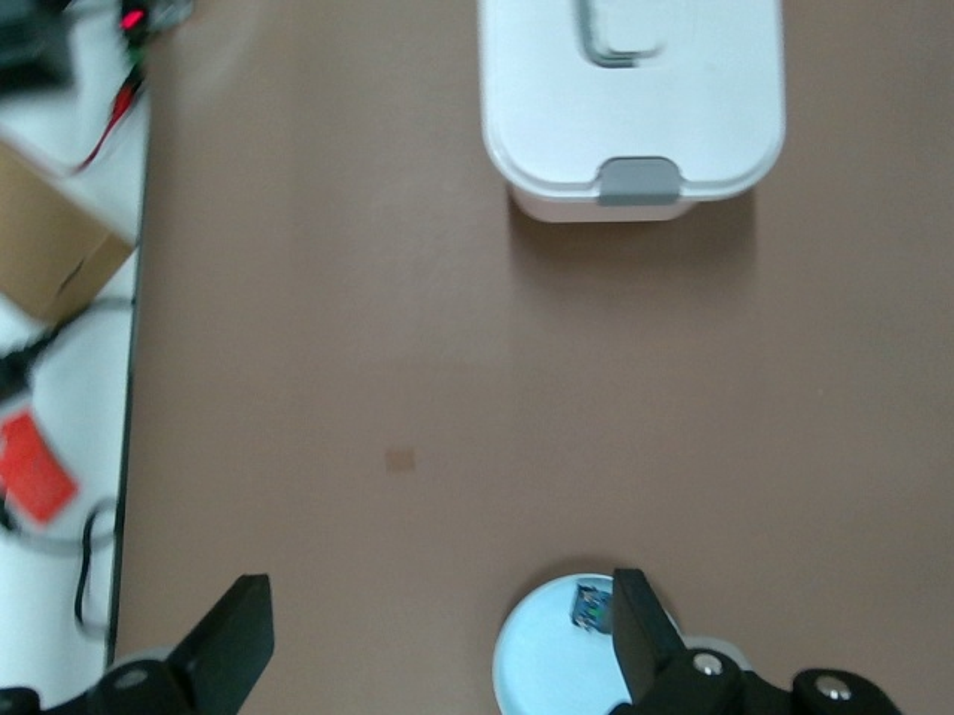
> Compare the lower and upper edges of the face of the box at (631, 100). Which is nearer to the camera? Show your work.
Normal (right, down, forward): x=-0.04, y=-0.12, z=-0.99
Result: lower
